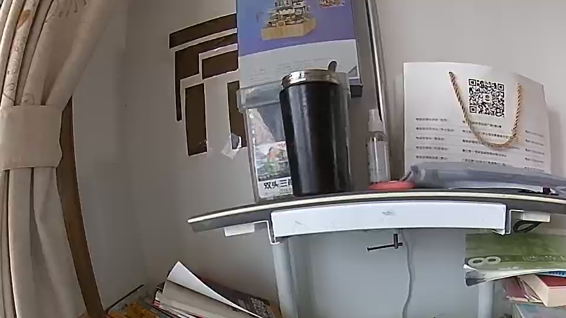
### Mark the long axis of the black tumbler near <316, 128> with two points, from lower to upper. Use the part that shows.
<320, 195> and <313, 62>

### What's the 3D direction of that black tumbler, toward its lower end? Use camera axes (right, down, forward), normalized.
x=0.08, y=0.99, z=-0.07

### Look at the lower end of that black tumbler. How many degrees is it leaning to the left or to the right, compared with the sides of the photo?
3 deg right.

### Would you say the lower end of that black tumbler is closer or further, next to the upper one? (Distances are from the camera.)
Closer.

